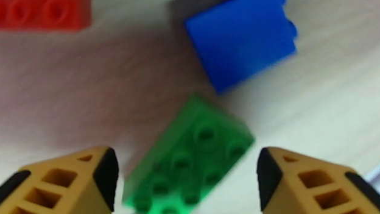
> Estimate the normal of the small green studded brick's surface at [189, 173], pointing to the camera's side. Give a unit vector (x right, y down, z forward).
[0.11, 0.35, -0.93]
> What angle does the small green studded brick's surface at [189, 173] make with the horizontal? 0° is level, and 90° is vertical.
3 degrees
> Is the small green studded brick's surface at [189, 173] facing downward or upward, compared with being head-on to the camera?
downward
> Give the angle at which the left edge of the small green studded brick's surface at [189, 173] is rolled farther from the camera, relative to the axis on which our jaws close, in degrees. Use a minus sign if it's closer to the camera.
-5
